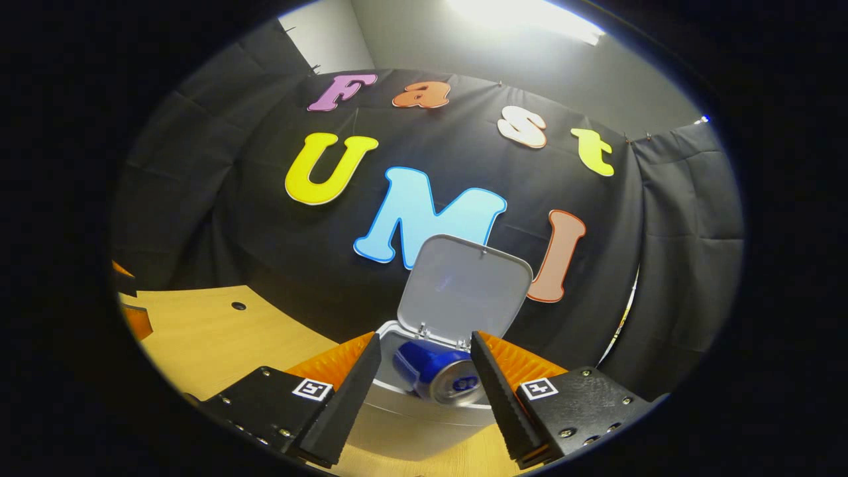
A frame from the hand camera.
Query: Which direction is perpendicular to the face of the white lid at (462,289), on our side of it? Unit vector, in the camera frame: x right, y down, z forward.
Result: x=-0.16, y=0.00, z=-0.99
